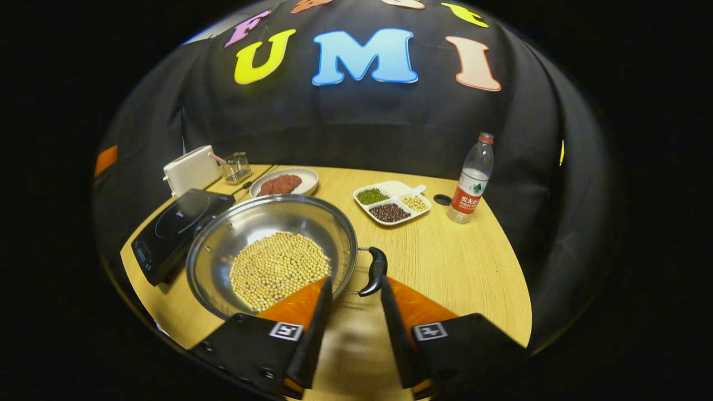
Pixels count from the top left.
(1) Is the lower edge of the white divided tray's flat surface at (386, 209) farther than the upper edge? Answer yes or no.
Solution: No.
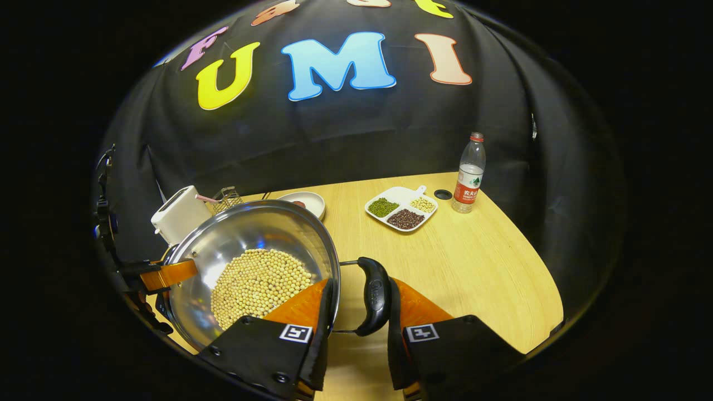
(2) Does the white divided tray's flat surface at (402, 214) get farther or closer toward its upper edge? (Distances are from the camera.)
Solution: Farther.
